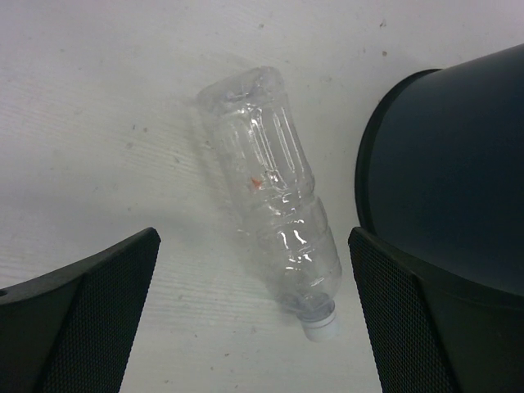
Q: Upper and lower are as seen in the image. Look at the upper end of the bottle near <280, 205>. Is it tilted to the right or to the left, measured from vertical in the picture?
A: left
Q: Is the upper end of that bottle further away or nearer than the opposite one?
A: nearer
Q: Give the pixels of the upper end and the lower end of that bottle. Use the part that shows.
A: <238, 74> and <323, 340>
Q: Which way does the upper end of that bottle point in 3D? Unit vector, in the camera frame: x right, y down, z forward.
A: x=-0.30, y=-0.92, z=-0.25
